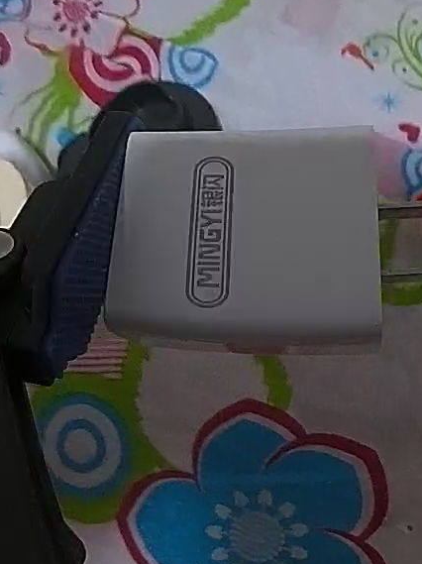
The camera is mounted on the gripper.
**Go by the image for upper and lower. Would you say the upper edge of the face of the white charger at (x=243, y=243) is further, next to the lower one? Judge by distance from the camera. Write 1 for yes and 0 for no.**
1

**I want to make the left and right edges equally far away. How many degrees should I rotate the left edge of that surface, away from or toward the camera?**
Turn it toward the camera by 13 deg.

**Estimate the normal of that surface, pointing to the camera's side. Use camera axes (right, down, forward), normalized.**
(-0.26, -0.22, -0.94)

